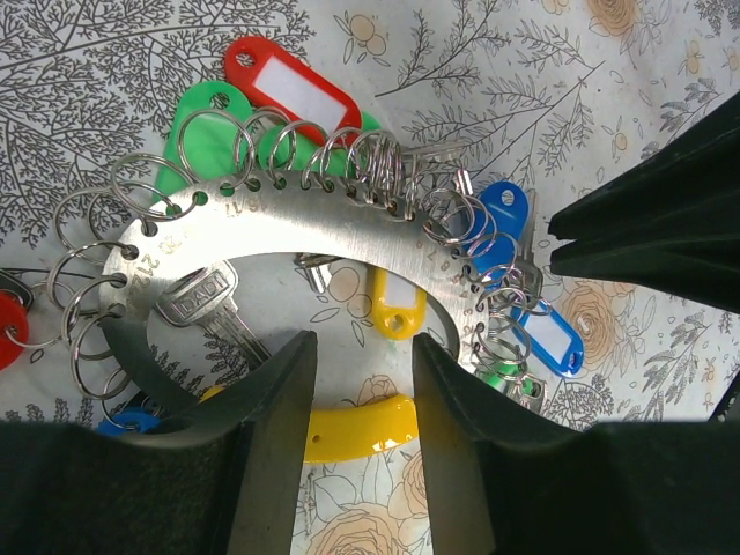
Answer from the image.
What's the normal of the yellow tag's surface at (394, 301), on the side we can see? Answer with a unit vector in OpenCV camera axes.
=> [0.47, 0.02, -0.88]
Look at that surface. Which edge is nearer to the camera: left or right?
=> The left edge
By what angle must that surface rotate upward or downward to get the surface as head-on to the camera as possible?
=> Turn it upward by 4°
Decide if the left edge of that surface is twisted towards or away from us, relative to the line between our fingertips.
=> Towards us
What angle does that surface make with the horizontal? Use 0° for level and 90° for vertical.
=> 4°
